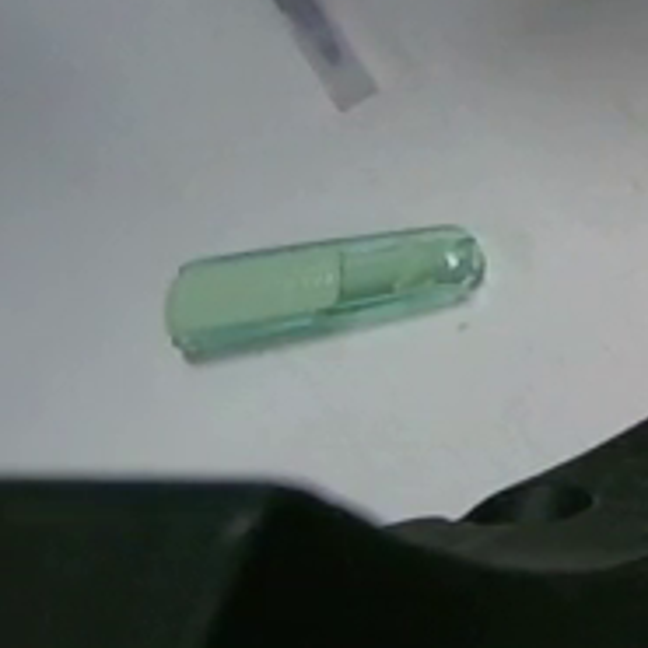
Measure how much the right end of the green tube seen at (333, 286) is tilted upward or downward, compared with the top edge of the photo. 11° up
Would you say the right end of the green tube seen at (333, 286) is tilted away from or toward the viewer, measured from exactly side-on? toward
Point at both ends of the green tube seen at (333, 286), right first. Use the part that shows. (484, 257) and (167, 319)
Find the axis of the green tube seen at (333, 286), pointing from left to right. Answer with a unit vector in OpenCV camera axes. [0.91, -0.17, -0.38]
